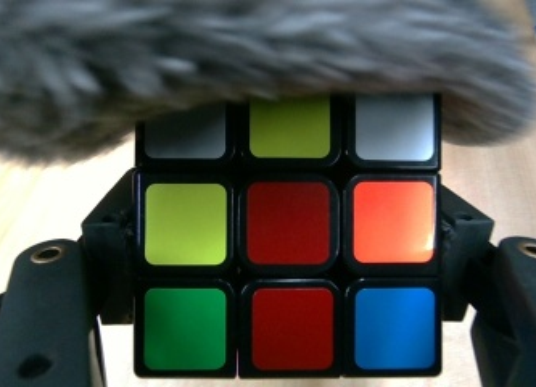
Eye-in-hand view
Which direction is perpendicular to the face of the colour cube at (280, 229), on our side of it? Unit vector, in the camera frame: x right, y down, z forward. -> (0.05, 0.02, -1.00)
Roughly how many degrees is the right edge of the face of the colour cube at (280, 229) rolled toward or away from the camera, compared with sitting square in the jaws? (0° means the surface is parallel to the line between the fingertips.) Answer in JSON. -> {"direction": "toward", "degrees": 1}
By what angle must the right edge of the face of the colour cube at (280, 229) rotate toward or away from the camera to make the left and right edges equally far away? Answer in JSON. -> {"turn": "toward", "degrees": 5}
